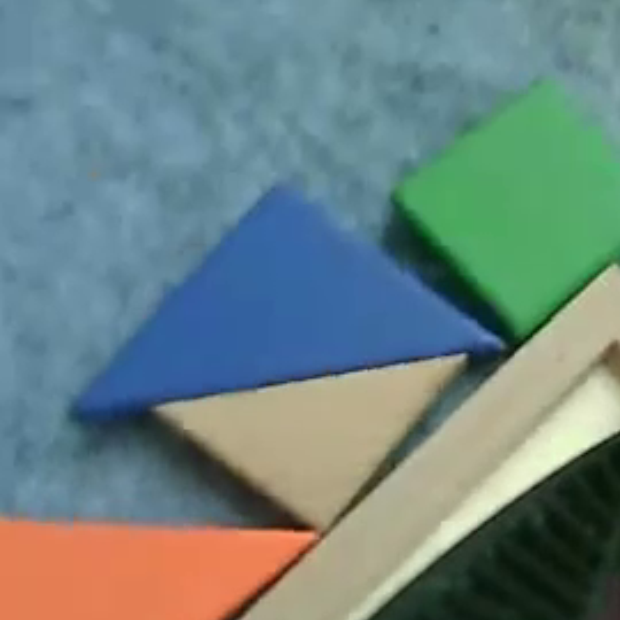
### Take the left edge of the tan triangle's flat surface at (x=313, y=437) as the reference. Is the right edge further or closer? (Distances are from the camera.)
Closer.

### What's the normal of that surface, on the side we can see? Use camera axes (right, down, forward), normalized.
(-0.25, -0.24, -0.94)

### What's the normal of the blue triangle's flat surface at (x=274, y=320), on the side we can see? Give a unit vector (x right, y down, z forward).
(-0.23, -0.26, -0.94)

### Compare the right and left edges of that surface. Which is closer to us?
Right.

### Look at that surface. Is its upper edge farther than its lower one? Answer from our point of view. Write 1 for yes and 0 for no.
1

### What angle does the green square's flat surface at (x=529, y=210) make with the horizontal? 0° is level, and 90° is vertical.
1°.

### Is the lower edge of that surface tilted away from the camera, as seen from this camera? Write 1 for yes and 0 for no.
0

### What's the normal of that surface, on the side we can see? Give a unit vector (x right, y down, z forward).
(-0.25, -0.23, -0.94)

